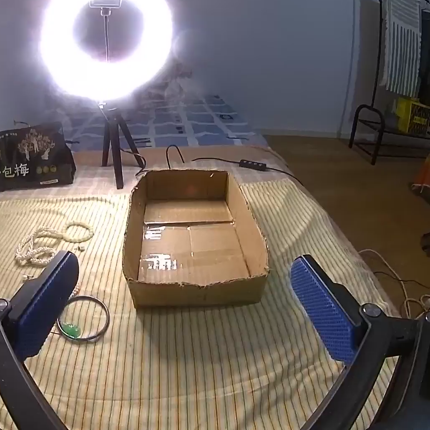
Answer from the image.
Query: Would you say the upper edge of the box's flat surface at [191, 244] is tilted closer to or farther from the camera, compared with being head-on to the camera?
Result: farther
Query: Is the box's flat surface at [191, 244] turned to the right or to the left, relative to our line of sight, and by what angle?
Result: right by 2 degrees
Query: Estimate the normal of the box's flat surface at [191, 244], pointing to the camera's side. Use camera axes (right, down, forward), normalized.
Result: [0.07, -0.80, -0.60]
